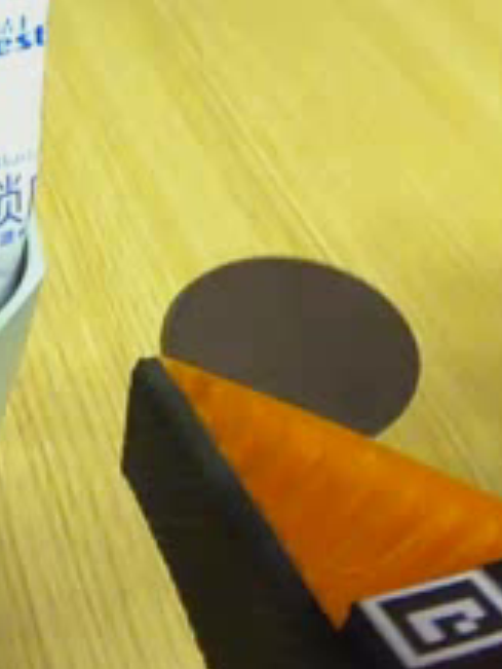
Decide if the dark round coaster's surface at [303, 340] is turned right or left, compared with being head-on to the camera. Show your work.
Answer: Normal (right, down, forward): x=0.28, y=-0.59, z=-0.76
Result: Right.
